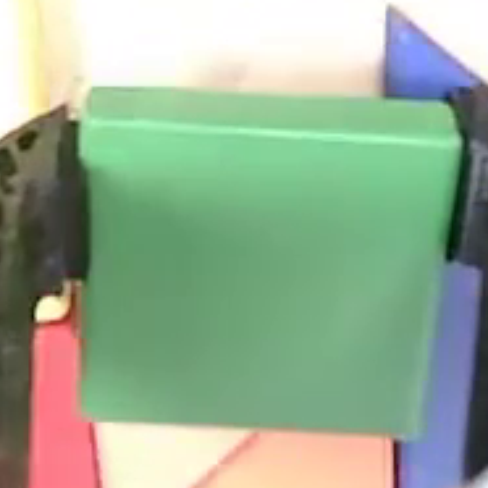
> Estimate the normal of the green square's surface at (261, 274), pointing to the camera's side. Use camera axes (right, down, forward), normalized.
(-0.04, 0.59, -0.81)
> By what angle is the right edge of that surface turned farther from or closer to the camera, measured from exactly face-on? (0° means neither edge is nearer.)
2° closer to the camera
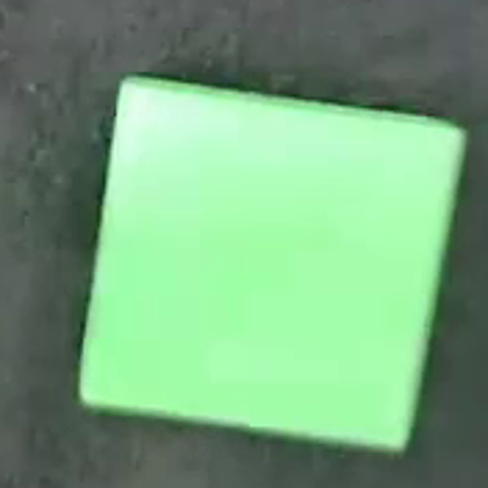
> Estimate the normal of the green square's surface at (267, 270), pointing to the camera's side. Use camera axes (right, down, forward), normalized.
(0.10, 0.21, -0.97)
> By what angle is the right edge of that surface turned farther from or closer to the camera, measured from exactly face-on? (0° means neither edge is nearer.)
7° farther from the camera
